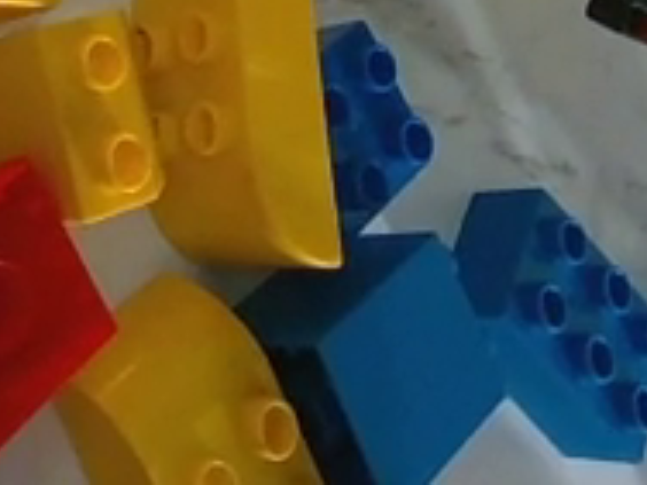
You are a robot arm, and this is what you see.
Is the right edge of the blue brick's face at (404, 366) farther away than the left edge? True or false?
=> True.
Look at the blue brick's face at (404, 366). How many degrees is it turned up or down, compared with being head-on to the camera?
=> Up by 3 degrees.
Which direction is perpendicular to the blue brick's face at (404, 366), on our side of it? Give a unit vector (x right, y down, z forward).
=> x=0.69, y=-0.08, z=-0.72
